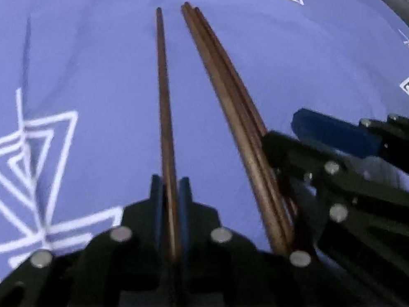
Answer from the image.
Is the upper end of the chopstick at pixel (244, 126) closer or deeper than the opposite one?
deeper
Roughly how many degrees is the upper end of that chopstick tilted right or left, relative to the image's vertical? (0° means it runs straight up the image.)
22° left
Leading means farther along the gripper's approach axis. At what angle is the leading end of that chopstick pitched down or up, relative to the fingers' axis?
43° up
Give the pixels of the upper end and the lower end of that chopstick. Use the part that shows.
(186, 2) and (287, 255)
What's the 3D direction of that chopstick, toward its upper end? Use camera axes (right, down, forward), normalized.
x=-0.26, y=-0.88, z=0.39
